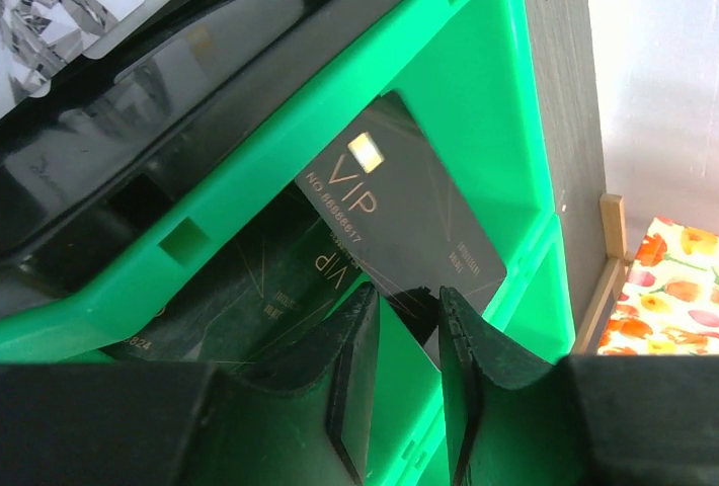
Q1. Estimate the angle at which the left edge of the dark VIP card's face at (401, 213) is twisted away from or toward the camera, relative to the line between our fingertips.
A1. 40° toward

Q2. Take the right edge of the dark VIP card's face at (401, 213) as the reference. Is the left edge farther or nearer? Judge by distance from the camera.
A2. nearer

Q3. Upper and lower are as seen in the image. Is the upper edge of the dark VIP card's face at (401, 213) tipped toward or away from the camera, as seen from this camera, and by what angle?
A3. 6° toward

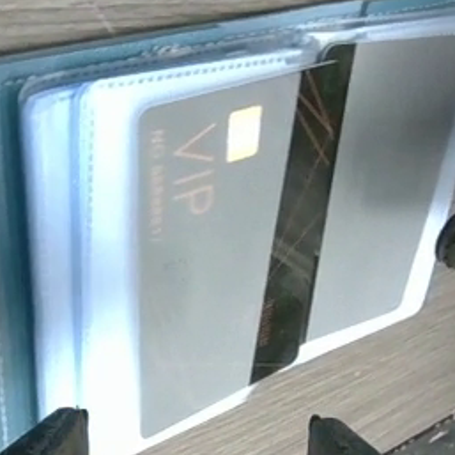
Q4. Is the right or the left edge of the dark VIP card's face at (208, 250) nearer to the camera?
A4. left

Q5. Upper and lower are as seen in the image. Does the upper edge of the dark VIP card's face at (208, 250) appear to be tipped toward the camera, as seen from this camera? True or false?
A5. true

